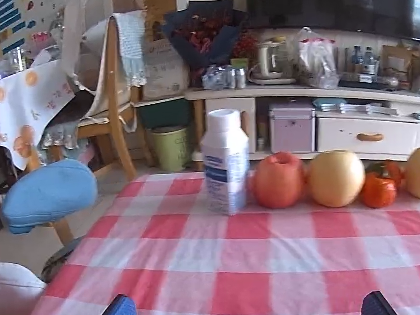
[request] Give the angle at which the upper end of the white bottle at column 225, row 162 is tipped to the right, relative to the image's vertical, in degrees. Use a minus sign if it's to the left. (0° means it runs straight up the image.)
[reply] -3
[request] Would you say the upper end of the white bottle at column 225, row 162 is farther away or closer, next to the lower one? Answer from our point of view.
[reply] closer
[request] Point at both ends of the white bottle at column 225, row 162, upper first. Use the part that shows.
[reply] column 223, row 109 and column 228, row 214
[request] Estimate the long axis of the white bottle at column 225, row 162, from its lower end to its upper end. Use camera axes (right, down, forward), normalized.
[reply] (-0.07, -0.95, -0.31)
